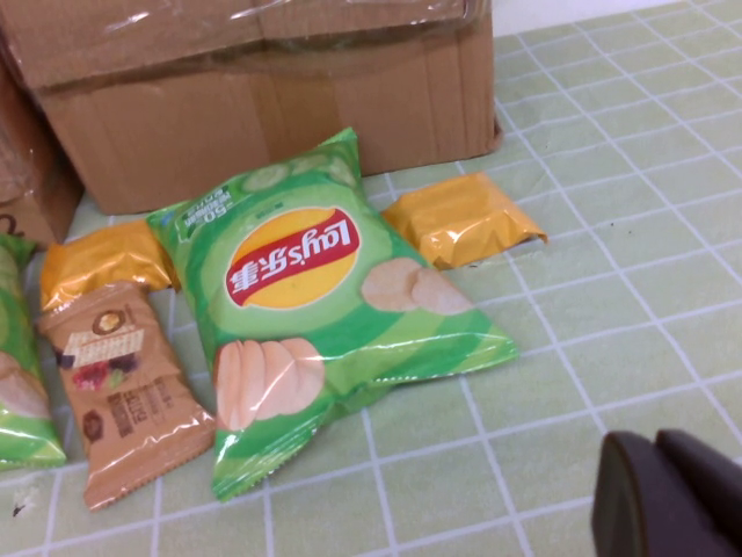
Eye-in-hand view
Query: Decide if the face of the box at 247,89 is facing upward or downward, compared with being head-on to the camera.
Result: Down.
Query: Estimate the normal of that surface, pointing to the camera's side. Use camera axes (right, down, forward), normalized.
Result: (0.05, 0.73, -0.68)
